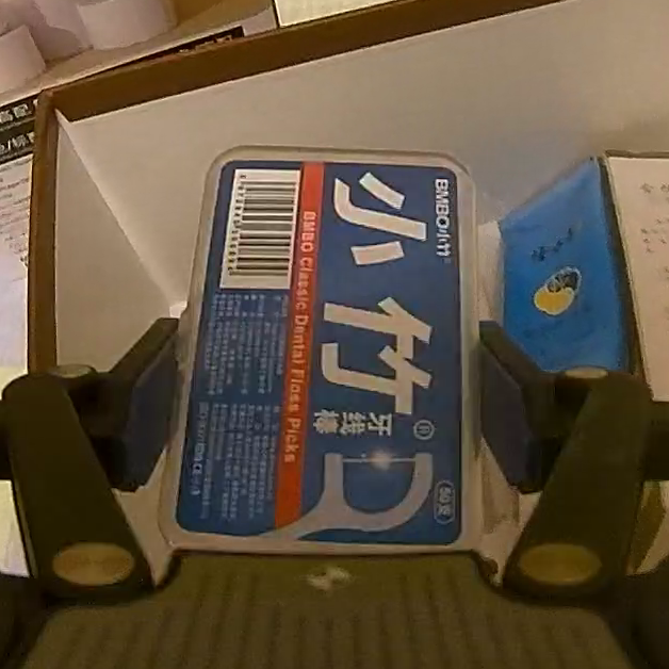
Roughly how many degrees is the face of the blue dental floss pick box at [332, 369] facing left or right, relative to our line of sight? Left by 1 degree
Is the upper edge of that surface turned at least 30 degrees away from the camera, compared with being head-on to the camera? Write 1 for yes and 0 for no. 0
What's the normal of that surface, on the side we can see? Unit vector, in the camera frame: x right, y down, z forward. x=-0.02, y=-0.37, z=-0.93
